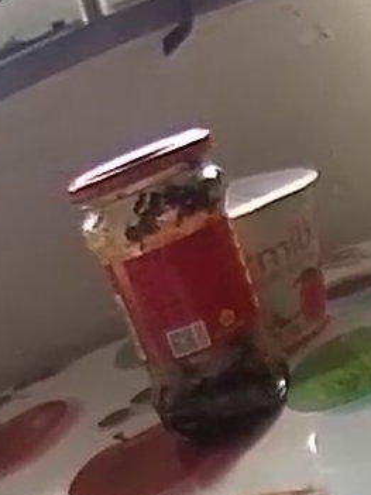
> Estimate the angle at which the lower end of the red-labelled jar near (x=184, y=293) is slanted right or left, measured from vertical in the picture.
Right by 21°.
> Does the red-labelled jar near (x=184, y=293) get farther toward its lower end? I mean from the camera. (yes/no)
Yes.
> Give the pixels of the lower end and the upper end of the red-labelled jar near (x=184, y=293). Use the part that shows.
(x=241, y=437) and (x=132, y=150)
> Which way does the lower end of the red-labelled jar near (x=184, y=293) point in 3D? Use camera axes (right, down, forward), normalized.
(0.36, 0.92, 0.16)
